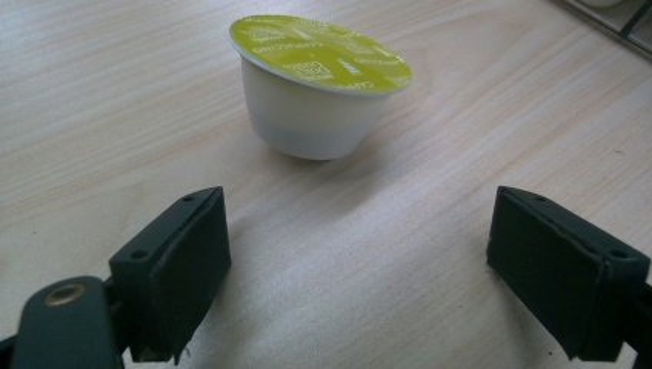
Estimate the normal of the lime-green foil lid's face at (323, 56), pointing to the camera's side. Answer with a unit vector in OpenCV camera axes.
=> [0.23, -0.70, -0.67]
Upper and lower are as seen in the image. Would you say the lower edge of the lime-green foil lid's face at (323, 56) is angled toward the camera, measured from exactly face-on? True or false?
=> true
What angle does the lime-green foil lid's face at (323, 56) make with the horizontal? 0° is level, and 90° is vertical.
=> 22°
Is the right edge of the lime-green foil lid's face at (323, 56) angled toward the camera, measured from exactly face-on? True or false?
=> false
